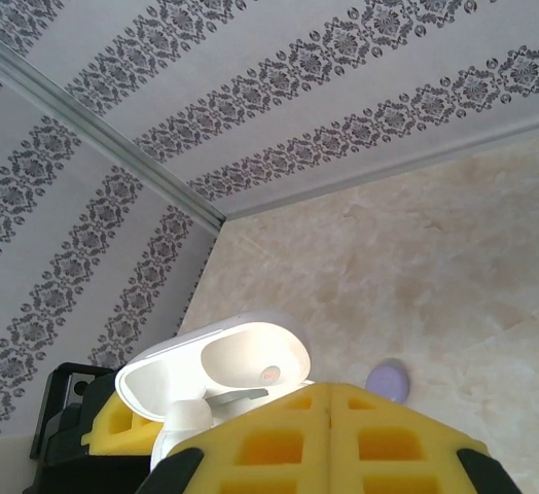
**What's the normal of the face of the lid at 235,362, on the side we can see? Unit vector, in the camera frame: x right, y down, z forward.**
x=-0.34, y=0.41, z=-0.85

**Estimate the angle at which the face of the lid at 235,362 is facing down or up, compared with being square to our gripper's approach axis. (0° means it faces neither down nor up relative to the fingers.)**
1 deg up

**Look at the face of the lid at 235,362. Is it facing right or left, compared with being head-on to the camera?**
Left

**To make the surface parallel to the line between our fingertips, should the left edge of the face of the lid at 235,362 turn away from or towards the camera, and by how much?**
Turn it 12 deg towards the camera

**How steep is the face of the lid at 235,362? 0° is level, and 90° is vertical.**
62 deg

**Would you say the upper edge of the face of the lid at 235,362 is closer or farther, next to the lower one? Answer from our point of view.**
Closer

